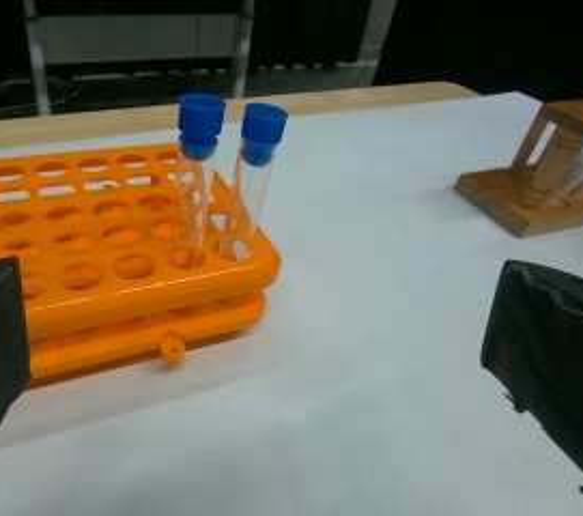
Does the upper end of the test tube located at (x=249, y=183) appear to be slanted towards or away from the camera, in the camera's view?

Towards the camera.

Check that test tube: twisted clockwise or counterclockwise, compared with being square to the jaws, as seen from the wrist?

Clockwise.

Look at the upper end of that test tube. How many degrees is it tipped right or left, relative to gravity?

3 degrees right.

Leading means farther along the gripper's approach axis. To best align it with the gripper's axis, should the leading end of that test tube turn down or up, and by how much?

Turn it 64 degrees up.

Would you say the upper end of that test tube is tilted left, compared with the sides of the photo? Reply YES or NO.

NO

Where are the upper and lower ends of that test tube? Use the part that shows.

(x=267, y=104) and (x=232, y=259)

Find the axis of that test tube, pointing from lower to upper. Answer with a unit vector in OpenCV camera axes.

(0.25, -0.72, -0.64)

